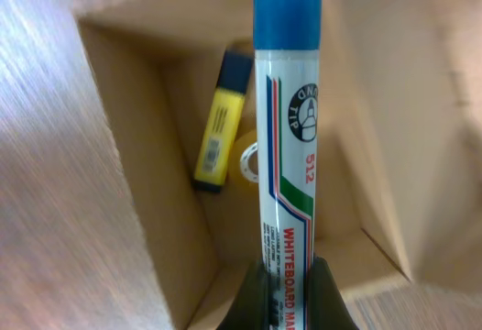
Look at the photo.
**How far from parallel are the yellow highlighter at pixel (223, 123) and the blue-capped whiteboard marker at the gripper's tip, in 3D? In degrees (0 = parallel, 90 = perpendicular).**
20°

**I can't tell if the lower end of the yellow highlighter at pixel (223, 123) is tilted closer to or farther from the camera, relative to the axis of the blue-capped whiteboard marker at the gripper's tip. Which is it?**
closer

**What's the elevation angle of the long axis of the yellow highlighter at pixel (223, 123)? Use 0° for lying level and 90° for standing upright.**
0°

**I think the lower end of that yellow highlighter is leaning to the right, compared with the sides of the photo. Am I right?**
no

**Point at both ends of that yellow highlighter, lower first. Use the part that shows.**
(206, 190) and (240, 54)

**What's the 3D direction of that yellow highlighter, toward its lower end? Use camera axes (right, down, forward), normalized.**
[-0.24, 0.96, 0.11]

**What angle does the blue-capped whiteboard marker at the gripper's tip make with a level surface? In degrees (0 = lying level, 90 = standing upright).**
14°

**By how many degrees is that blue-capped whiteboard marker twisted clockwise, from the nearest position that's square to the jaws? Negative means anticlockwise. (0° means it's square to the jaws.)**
0

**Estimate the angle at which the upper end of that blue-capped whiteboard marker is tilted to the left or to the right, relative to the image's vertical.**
0°

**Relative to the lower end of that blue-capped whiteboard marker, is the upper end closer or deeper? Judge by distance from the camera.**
closer

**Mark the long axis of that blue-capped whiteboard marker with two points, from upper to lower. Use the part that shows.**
(286, 0) and (287, 328)

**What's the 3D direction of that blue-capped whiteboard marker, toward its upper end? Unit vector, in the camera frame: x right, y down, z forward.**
[-0.05, -0.95, -0.30]

